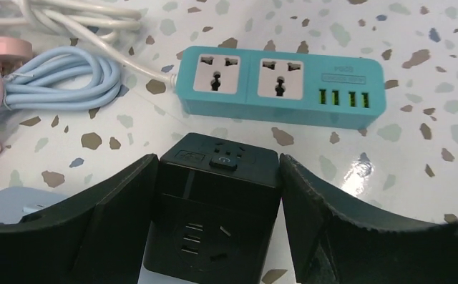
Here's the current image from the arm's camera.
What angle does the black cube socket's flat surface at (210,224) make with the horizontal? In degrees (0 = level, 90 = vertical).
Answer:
28 degrees
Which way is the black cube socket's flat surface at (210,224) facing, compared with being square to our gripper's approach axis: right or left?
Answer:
left
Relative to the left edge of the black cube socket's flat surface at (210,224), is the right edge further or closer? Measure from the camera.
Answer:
closer
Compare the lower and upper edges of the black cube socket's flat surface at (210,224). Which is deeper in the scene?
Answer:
the lower edge
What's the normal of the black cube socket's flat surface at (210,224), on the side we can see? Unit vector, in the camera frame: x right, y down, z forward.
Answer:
x=-0.12, y=0.21, z=-0.97
